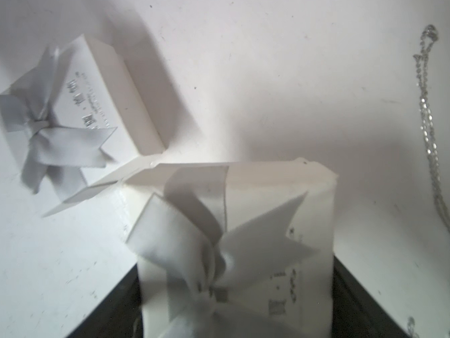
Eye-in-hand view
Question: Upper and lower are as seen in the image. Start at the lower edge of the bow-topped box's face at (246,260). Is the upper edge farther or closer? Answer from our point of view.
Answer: Closer.

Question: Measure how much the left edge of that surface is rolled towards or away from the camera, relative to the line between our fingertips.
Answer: Towards the camera by 7 degrees.

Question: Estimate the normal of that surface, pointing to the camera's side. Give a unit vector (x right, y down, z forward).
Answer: x=0.05, y=0.17, z=-0.98

